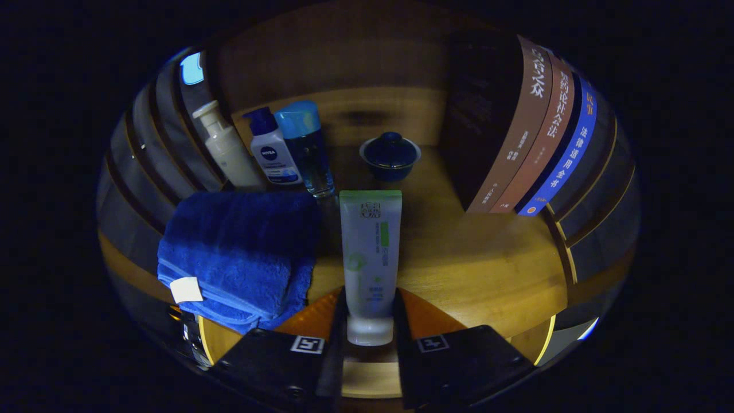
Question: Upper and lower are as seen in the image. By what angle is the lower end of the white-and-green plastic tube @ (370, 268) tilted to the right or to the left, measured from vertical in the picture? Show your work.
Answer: Ends: lower (371, 346); upper (369, 190)
Result: 1° to the right

